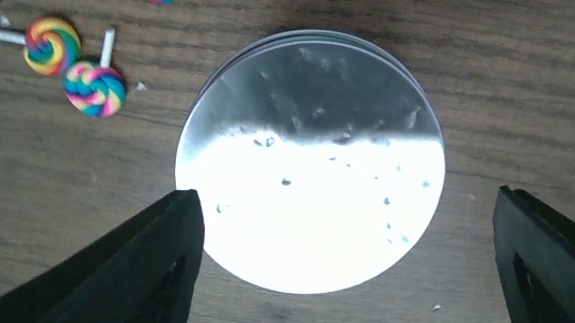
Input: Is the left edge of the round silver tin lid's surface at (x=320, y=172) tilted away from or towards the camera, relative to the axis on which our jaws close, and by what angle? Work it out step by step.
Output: Normal (right, down, forward): (-0.09, 0.37, -0.93)
Line between the fingertips: (0.99, 0.02, -0.14)
Result: Towards the camera by 2 degrees.
